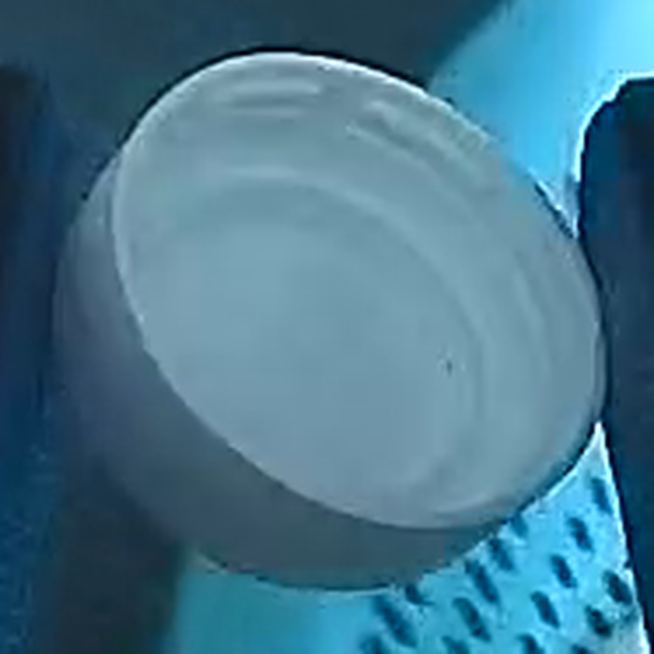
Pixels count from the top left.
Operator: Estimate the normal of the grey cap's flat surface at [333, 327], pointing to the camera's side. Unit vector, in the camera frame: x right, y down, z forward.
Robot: [0.19, -0.44, -0.88]
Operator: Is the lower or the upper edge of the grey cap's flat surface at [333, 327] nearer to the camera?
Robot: lower
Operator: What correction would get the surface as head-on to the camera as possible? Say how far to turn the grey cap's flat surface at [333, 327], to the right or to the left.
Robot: turn it 12° left
